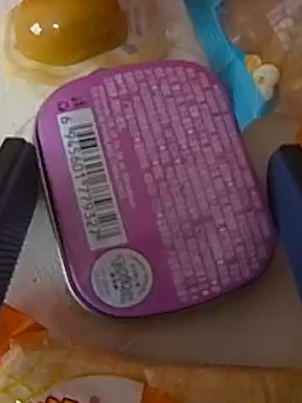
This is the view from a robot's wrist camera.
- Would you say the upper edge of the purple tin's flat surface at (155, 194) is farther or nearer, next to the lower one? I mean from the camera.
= farther
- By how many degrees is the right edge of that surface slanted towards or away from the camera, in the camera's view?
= 3 degrees away from the camera
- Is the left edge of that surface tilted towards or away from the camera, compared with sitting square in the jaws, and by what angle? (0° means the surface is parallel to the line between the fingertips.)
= 2 degrees towards the camera
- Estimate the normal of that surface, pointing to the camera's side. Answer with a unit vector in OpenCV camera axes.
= x=0.05, y=-0.16, z=-0.99
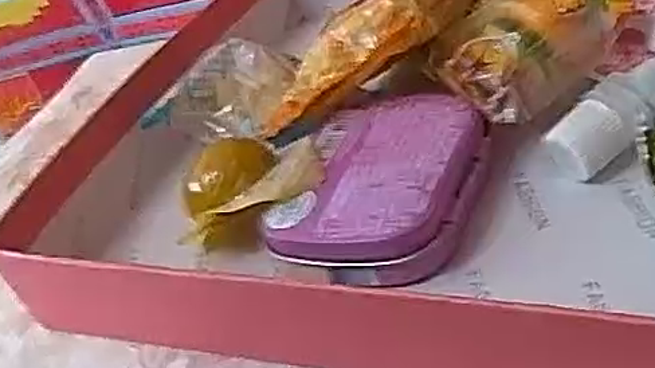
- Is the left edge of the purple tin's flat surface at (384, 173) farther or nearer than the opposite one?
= farther
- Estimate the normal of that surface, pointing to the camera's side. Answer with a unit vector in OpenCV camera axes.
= x=-0.32, y=-0.74, z=-0.59
